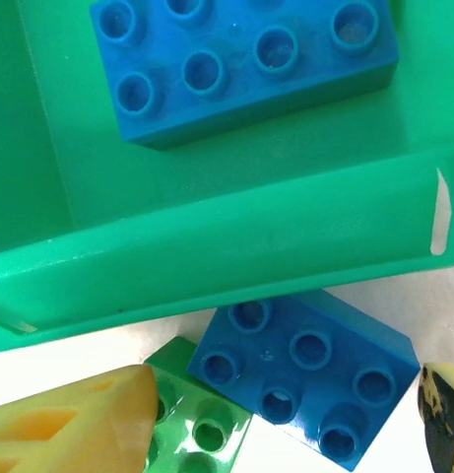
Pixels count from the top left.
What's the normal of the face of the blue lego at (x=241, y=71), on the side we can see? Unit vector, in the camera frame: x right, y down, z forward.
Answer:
(-0.29, 0.11, -0.95)
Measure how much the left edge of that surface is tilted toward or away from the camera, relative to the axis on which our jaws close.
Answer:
Away by 9°.
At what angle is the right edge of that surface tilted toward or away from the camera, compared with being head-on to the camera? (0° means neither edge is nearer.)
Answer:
Toward by 15°.
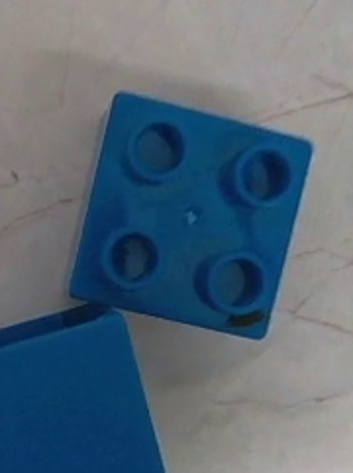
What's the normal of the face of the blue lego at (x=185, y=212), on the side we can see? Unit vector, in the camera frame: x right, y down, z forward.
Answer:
(0.15, -0.03, -0.99)
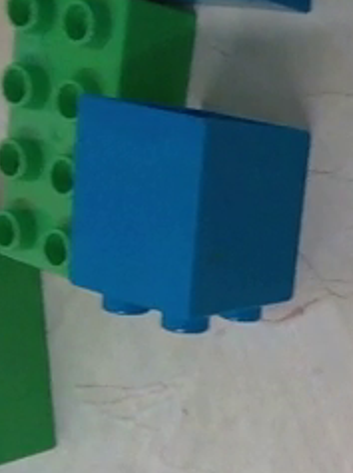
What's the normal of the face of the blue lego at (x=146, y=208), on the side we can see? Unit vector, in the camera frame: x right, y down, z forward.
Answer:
(-0.70, 0.06, -0.71)
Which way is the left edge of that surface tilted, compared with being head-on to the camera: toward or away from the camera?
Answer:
Away.
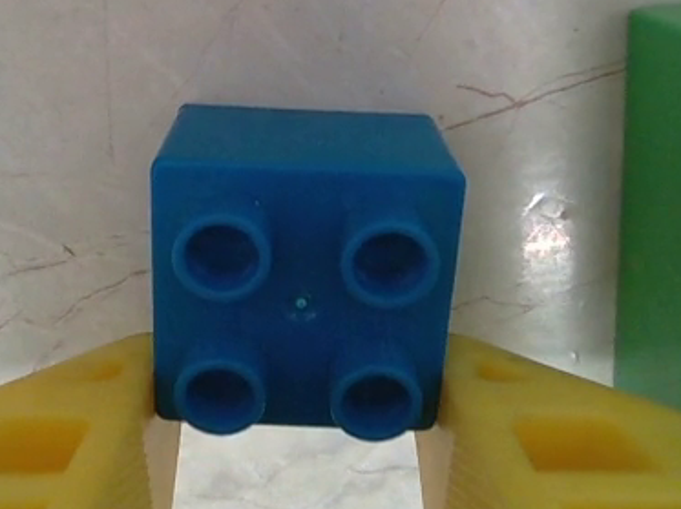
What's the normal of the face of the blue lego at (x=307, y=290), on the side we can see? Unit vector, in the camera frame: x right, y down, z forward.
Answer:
(0.08, 0.42, -0.90)
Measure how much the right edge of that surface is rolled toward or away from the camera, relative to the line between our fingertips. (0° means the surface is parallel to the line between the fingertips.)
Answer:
Away by 1°.
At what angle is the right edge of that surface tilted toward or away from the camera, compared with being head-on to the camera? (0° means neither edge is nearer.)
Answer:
Away by 2°.
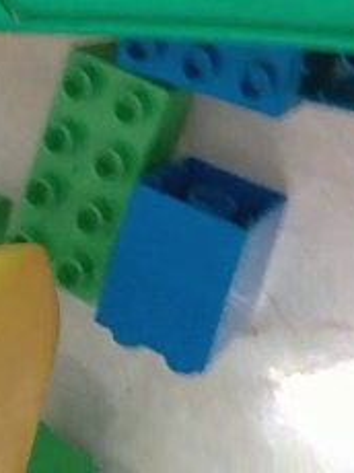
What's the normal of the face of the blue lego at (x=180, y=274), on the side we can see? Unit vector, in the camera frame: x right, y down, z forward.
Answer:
(-0.42, 0.28, -0.86)
